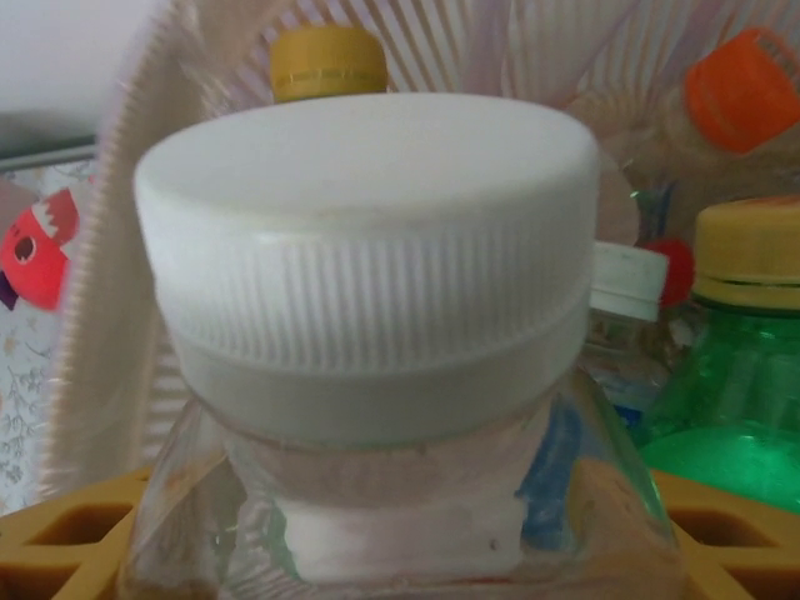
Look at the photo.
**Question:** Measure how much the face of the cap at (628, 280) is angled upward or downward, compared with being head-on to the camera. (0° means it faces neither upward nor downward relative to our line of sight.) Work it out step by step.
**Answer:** Normal (right, down, forward): x=-0.15, y=-0.19, z=-0.97
Result: up by 13 degrees

